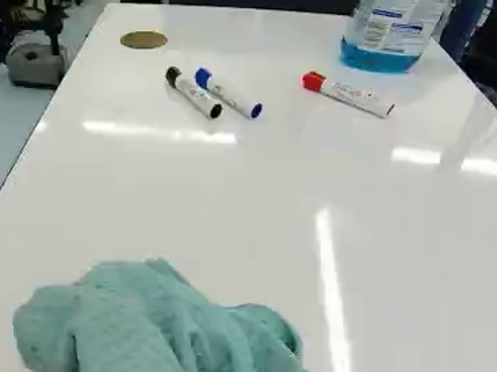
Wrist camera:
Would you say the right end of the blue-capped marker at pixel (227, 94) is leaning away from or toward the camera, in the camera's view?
toward the camera
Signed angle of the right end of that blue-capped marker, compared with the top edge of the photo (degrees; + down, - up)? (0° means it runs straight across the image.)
36
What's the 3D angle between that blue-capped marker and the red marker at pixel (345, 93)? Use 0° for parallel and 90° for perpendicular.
16 degrees
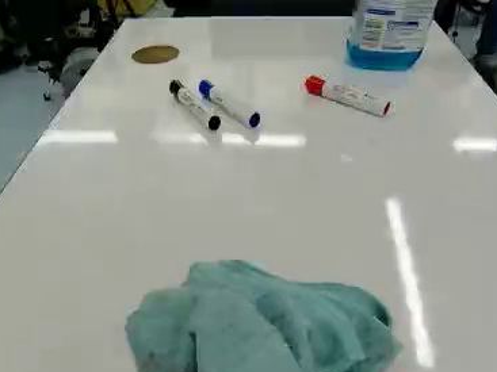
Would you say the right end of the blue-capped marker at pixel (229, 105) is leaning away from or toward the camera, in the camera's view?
toward the camera
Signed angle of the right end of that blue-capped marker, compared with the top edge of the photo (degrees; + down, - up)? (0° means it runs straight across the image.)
32
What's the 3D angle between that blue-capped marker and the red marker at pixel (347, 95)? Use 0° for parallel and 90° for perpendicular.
12 degrees
